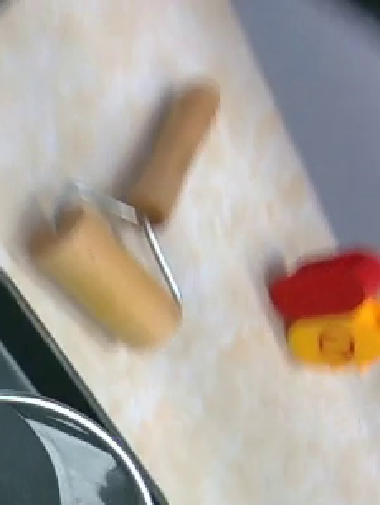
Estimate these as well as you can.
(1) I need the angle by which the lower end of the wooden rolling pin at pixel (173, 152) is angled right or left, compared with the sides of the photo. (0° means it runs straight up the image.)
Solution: 25 deg left
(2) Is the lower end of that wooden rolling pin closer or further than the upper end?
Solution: closer
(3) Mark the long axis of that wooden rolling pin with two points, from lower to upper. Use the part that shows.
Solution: (142, 219) and (207, 80)
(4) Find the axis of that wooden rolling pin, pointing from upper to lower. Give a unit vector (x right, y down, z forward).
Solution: [-0.28, 0.75, -0.60]
